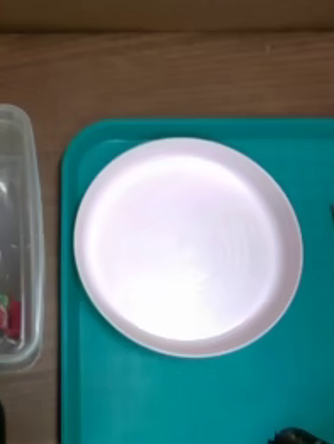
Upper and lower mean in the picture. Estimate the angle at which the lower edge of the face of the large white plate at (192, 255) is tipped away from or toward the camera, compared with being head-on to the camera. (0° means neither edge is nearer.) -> 13 degrees toward
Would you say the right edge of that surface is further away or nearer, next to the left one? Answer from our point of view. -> further away
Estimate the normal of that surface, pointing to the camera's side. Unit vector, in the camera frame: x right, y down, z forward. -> x=0.24, y=-0.27, z=-0.93
